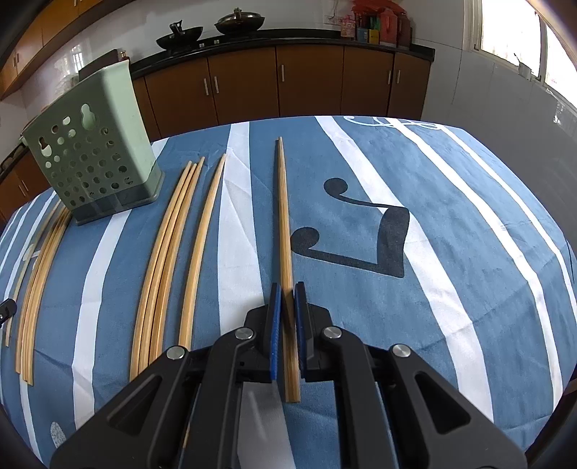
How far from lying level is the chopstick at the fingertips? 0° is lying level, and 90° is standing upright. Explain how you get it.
Ends: upper [280, 137]; lower [293, 402]
Axis, lower to upper (right, down, forward): x=-0.05, y=-0.76, z=0.65
Up: x=-0.02, y=-0.64, z=-0.77
Result: 0 degrees
